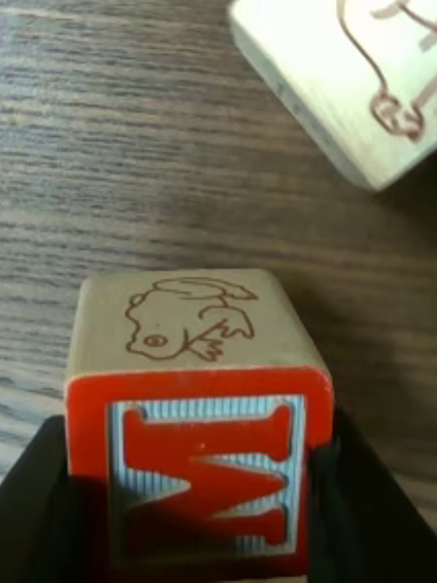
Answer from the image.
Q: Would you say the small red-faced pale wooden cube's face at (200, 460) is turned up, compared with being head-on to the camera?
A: nope
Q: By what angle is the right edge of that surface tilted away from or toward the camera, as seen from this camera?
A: away by 1 deg
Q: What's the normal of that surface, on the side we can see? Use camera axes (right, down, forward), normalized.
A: [0.04, 0.27, -0.96]
